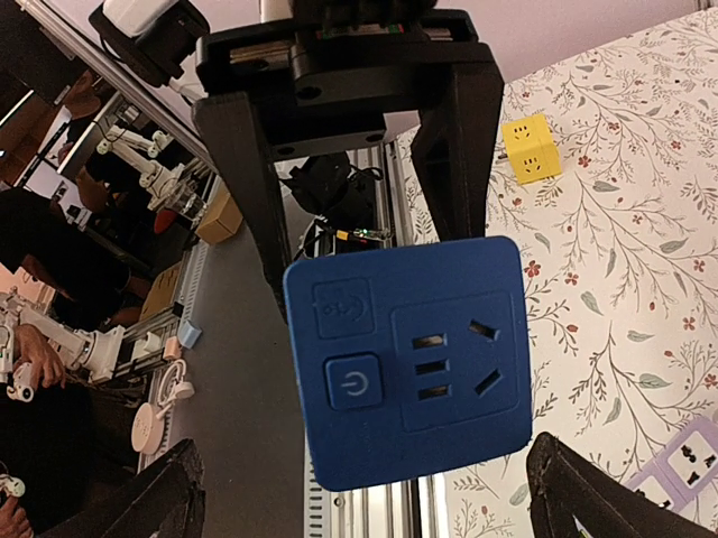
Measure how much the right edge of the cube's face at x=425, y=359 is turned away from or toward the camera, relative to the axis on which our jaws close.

away by 5 degrees

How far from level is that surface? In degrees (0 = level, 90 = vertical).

49 degrees

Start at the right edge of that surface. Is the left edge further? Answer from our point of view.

nope

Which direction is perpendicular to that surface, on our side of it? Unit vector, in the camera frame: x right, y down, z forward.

(0.08, -0.05, -1.00)

